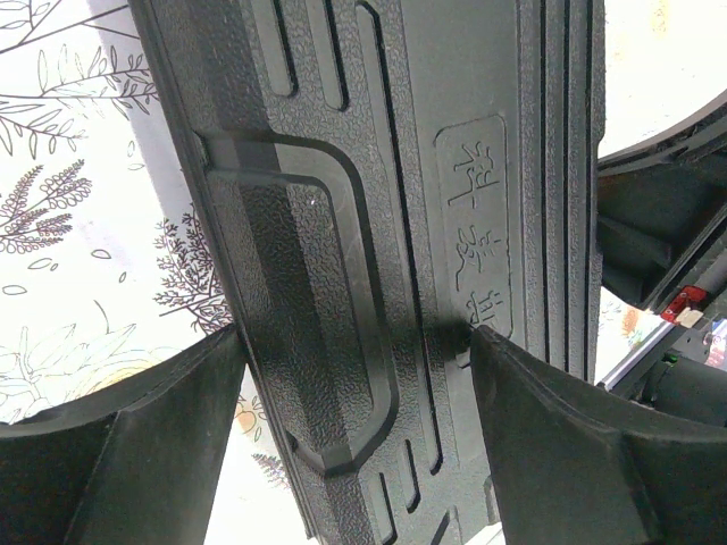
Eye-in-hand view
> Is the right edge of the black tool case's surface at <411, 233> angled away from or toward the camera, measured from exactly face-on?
away
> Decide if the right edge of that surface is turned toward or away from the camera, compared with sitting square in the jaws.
away
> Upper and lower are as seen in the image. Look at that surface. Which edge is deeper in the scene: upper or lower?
lower
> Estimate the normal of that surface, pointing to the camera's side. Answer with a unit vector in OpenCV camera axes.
x=0.55, y=0.22, z=-0.81
